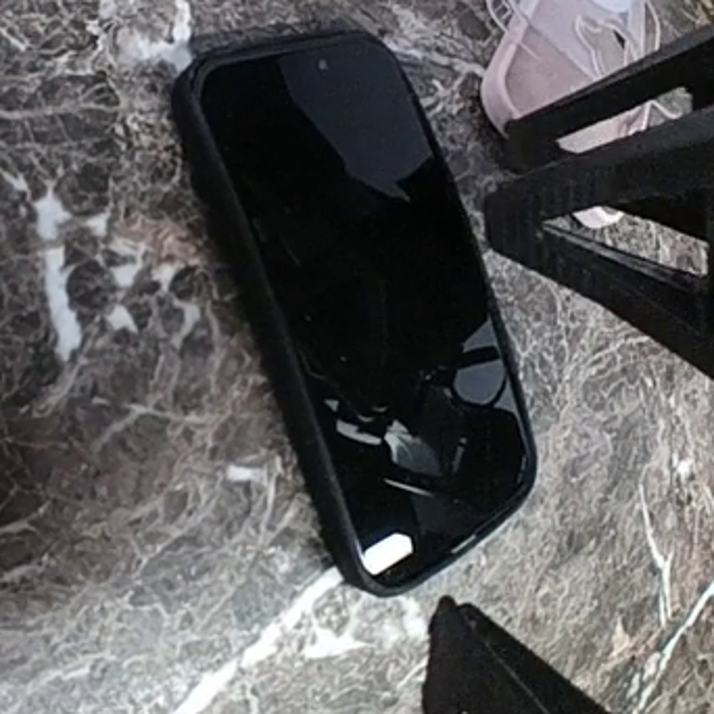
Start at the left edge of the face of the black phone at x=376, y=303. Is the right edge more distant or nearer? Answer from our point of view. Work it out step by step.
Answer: Normal (right, down, forward): [0.59, -0.07, -0.80]
Result: More distant.
